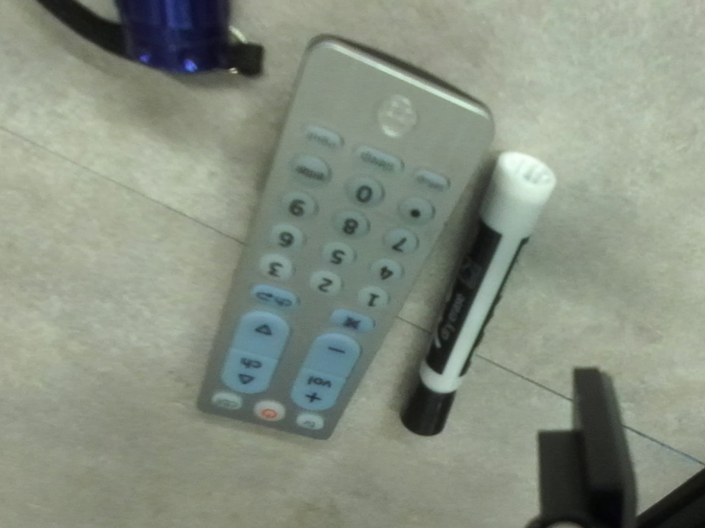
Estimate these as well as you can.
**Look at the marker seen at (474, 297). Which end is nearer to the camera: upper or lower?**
the upper end

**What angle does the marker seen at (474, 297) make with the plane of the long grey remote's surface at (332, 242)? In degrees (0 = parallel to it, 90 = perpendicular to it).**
2 degrees

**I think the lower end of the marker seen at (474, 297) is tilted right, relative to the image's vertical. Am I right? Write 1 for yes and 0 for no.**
0

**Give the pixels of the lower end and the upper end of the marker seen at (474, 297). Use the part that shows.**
(417, 433) and (532, 156)

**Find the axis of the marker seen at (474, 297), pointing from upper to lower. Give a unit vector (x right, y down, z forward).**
(-0.20, 0.75, 0.63)

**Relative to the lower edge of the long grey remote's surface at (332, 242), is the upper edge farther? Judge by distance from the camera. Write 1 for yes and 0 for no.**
0

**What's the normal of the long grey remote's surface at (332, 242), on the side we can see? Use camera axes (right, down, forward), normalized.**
(-0.14, 0.65, -0.75)

